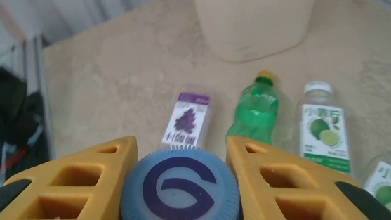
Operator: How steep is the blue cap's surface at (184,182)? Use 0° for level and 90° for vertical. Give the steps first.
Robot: Normal (right, down, forward): [0.02, -0.70, -0.72]
Up: [-0.15, -0.54, -0.83]
Result: 15 deg.
